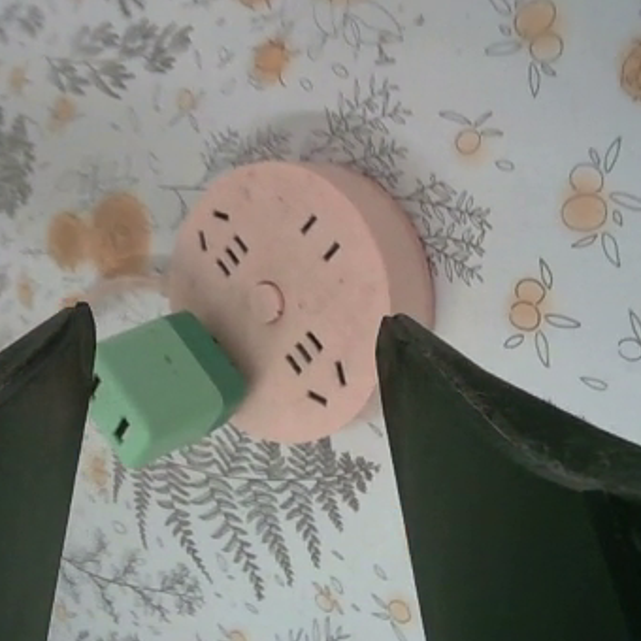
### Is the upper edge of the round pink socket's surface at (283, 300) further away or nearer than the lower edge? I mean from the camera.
Nearer.

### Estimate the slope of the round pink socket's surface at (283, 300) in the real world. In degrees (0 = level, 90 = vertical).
0°.

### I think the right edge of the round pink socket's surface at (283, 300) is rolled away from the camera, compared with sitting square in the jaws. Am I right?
No.

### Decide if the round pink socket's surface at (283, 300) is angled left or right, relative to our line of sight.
Left.

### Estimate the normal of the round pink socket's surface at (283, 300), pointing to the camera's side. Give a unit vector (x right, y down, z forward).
(-0.57, 0.13, -0.81)

